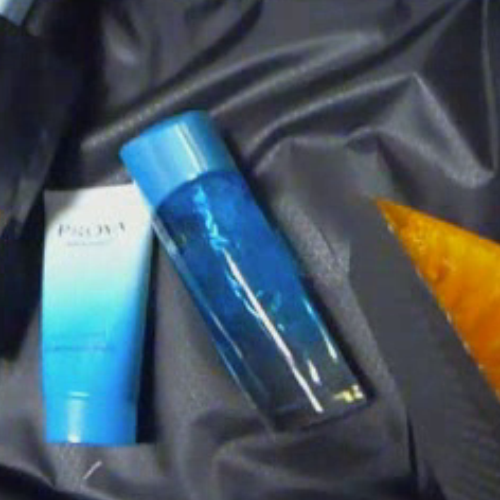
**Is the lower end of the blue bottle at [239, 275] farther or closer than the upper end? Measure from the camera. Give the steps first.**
Ends: lower [323, 421]; upper [159, 123]
Axis, upper to lower (right, down, forward): x=0.42, y=0.88, z=-0.24
Result: closer

